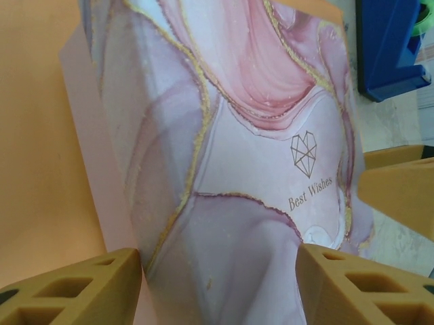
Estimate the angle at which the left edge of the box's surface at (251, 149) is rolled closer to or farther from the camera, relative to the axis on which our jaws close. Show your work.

Normal (right, down, forward): x=0.65, y=-0.11, z=-0.76
Line between the fingertips: x=1.00, y=0.01, z=0.00
Result: 40° closer to the camera

